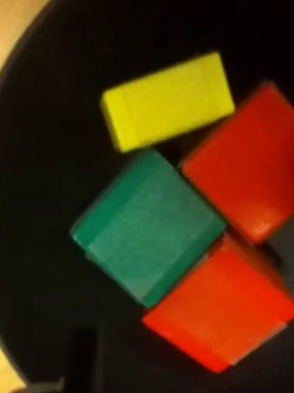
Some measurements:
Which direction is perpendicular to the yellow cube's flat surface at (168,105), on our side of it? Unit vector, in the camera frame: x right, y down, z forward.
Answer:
x=0.07, y=0.30, z=-0.95
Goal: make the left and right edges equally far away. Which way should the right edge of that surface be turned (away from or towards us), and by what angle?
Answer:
turn it towards us by 6°
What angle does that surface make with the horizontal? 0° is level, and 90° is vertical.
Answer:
10°
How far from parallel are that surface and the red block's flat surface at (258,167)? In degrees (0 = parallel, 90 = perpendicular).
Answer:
2°
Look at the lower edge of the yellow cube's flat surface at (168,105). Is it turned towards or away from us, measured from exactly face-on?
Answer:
away from us
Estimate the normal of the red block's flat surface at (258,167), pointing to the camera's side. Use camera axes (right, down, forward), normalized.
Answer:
x=0.04, y=0.28, z=-0.96
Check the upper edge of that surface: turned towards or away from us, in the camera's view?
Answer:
towards us
